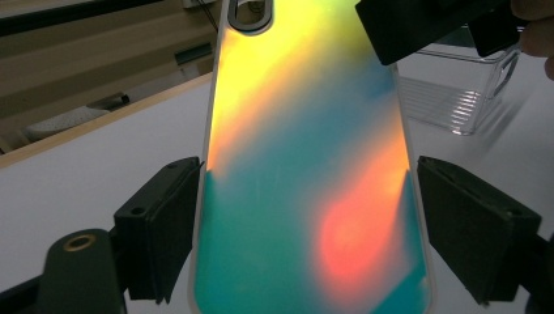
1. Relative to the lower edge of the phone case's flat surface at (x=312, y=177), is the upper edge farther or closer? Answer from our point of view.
farther
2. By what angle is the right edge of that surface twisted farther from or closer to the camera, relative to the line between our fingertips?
2° closer
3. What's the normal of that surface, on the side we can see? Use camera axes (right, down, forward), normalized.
[-0.04, -0.34, -0.94]
